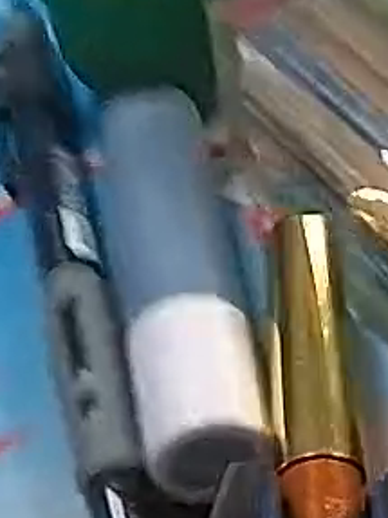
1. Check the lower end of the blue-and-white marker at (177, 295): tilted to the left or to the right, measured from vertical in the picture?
right
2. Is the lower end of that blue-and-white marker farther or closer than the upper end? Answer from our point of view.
closer
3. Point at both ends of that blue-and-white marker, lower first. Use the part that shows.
(213, 498) and (144, 92)
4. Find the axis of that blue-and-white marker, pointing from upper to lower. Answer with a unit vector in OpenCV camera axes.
[0.12, 0.64, -0.76]
